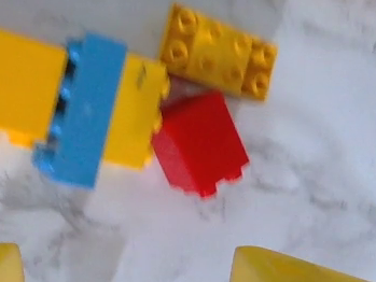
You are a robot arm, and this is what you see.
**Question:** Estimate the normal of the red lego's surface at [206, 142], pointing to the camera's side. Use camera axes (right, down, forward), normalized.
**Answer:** [0.47, 0.03, -0.88]

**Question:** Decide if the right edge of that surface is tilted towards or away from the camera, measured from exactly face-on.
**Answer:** away from the camera

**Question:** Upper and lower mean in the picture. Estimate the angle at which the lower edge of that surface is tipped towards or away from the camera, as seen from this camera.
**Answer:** 2° away from the camera

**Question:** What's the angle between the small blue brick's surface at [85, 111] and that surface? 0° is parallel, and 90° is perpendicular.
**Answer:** 1°

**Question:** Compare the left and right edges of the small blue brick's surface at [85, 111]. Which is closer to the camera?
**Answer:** the left edge

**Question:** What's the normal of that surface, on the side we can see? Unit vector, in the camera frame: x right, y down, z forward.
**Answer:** [0.45, 0.02, -0.89]

